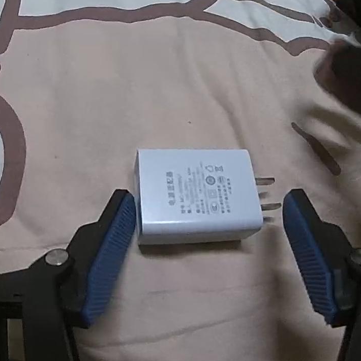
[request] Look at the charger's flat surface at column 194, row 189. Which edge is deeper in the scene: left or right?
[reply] right
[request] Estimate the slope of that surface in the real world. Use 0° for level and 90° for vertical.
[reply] 6°
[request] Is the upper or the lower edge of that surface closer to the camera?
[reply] lower
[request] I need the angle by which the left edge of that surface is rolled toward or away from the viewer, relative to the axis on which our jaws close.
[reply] toward by 11°
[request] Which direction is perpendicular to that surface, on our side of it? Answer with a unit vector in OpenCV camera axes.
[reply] [0.14, -0.37, -0.92]
